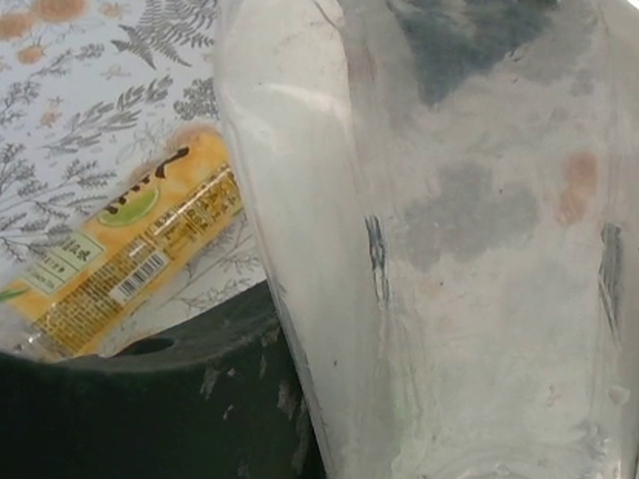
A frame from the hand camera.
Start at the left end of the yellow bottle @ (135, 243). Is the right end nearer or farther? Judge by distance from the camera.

Farther

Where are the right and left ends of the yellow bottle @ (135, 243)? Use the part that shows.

(235, 151) and (13, 356)

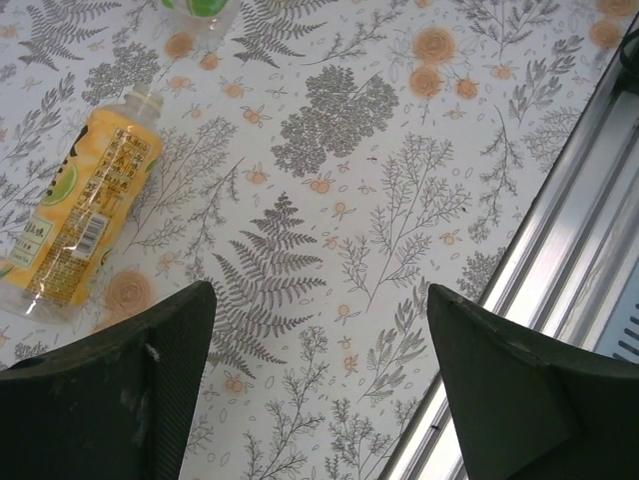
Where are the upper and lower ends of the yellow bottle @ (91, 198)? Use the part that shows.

(151, 89) and (25, 317)

